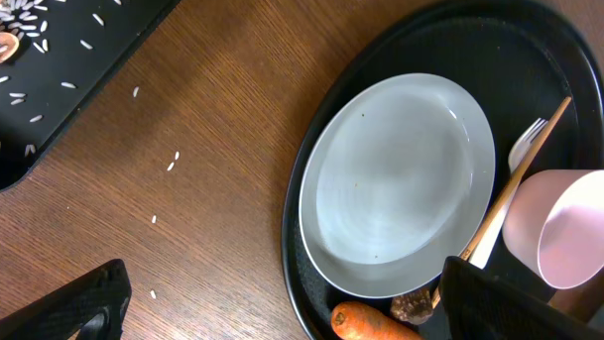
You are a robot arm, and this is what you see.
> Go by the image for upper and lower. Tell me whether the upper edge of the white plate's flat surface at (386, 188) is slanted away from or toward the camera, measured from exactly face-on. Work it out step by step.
Normal (right, down, forward): [0.36, 0.25, -0.90]
Result: Toward the camera
